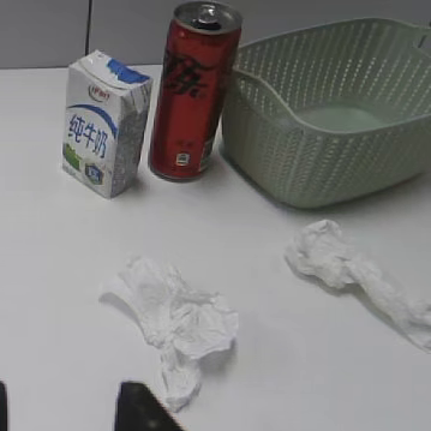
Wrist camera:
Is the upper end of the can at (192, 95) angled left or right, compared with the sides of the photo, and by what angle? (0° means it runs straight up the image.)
Right by 13 deg.
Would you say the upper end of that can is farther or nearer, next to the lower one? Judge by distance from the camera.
Nearer.
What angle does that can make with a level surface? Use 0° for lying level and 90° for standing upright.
90 deg.
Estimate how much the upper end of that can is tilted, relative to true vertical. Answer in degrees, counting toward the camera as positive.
0
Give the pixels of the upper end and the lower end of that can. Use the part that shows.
(212, 3) and (173, 179)
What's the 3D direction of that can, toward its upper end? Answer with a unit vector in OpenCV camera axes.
[0.21, -0.74, -0.64]
